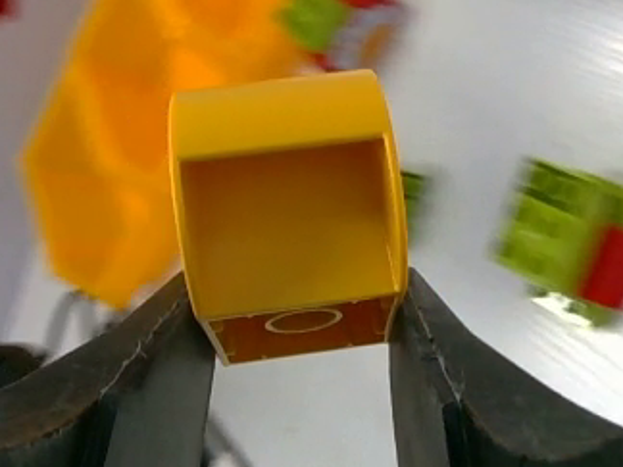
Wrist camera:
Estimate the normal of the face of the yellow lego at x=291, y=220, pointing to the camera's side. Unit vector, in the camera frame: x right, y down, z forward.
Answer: x=0.03, y=0.11, z=-0.99
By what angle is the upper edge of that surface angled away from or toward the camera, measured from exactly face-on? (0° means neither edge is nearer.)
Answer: 5 degrees toward
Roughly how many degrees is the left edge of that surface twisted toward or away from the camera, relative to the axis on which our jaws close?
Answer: 4 degrees toward
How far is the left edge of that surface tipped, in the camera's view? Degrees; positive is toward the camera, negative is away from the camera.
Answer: 0
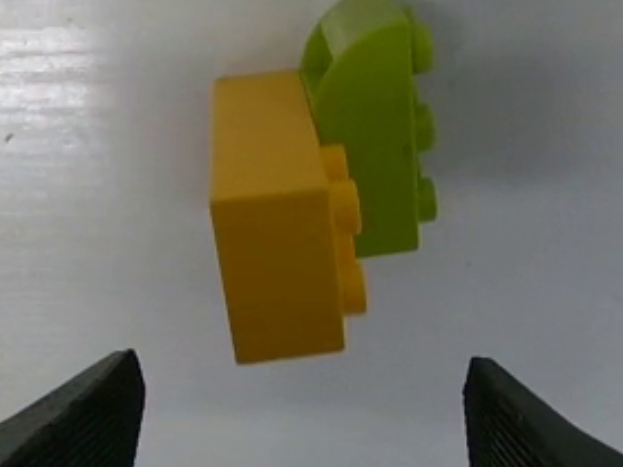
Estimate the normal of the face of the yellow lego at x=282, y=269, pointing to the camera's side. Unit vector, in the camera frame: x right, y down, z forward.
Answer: x=0.08, y=0.42, z=-0.90
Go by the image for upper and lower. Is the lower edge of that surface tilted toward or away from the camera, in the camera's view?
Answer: away
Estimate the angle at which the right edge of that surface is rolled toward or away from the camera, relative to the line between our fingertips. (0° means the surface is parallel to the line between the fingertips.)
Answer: 7 degrees away
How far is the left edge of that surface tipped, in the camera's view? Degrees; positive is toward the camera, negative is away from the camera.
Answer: 3
